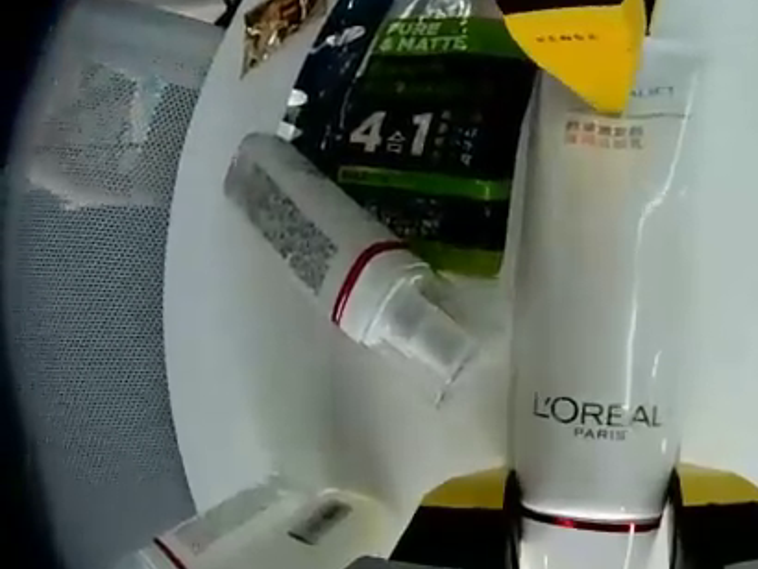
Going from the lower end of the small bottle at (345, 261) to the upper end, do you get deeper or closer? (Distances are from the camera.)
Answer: deeper
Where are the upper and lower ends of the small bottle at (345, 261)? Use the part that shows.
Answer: (249, 135) and (460, 376)
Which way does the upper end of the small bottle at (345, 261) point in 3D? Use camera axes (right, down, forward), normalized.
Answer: x=-0.67, y=-0.66, z=0.34
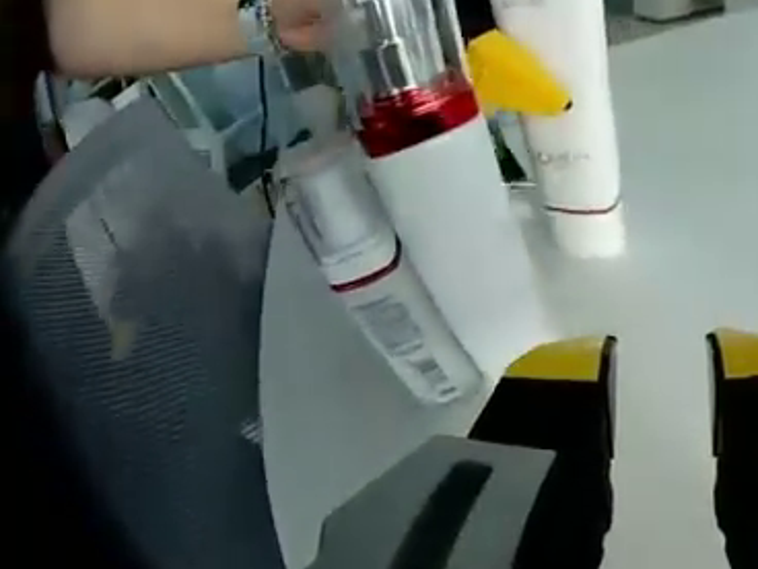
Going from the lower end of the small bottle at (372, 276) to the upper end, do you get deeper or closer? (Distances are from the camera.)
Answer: closer
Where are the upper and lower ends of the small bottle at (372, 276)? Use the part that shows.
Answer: (305, 140) and (461, 399)
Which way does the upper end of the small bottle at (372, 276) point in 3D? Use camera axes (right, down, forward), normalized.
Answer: x=-0.47, y=-0.75, z=-0.47
